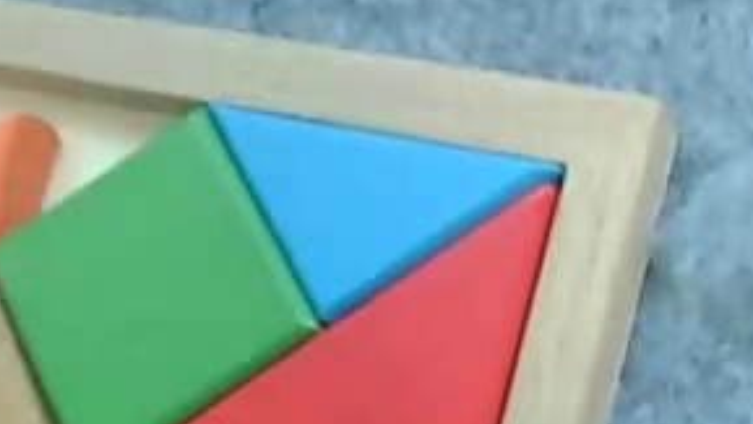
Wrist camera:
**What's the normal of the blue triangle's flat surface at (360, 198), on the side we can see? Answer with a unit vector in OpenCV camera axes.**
(-0.43, -0.33, -0.84)

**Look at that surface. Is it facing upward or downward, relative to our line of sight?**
Upward

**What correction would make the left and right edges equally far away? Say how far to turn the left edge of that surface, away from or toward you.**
Turn it toward me by 28 degrees

